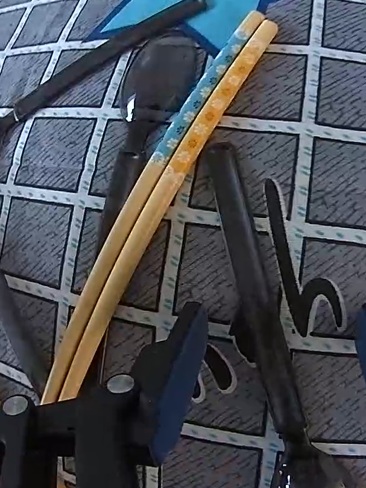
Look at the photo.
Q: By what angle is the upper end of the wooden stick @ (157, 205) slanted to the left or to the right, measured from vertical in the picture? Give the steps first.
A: Ends: upper (273, 22); lower (66, 401)
Result: 29 degrees to the right
